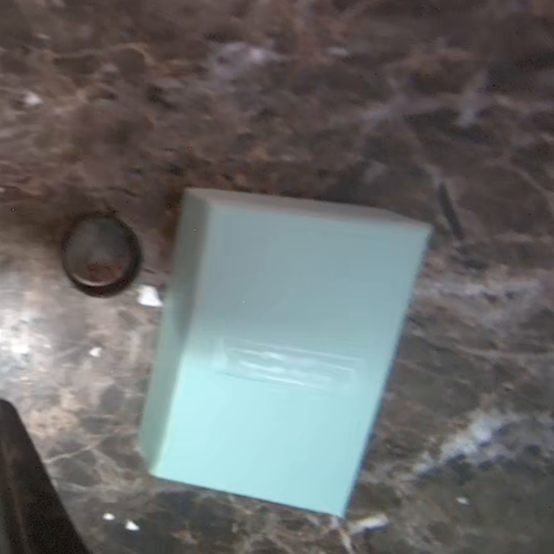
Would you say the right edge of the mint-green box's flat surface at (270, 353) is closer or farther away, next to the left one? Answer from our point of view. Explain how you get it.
Normal (right, down, forward): x=0.47, y=0.35, z=-0.81
Result: farther away
